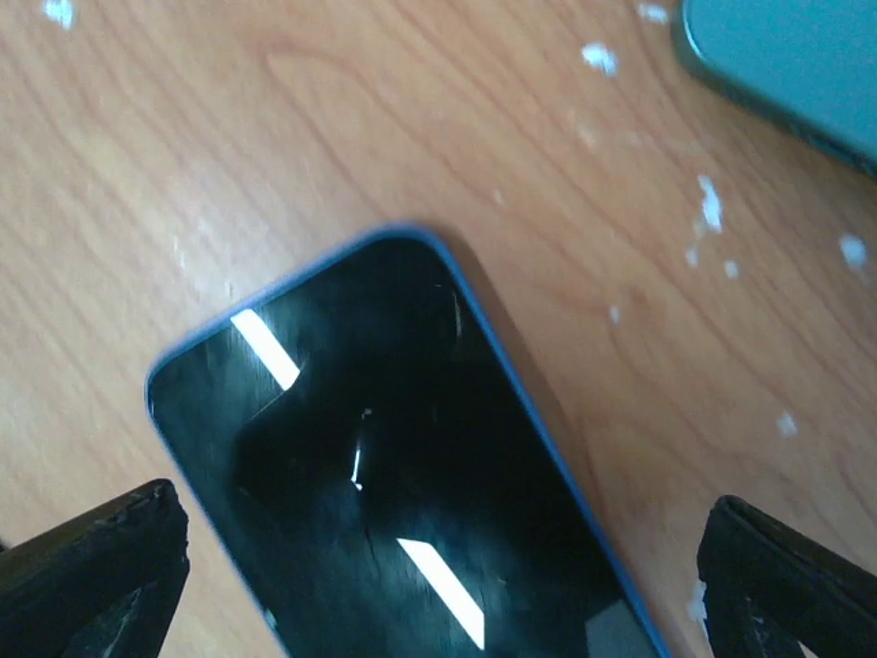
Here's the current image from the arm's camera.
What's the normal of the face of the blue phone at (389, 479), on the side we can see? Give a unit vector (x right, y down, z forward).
(-0.13, 0.15, -0.98)

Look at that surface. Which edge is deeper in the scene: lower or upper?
The lower edge

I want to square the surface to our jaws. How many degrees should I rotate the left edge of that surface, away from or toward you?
Turn it toward me by 6°

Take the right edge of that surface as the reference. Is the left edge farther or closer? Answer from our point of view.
Farther

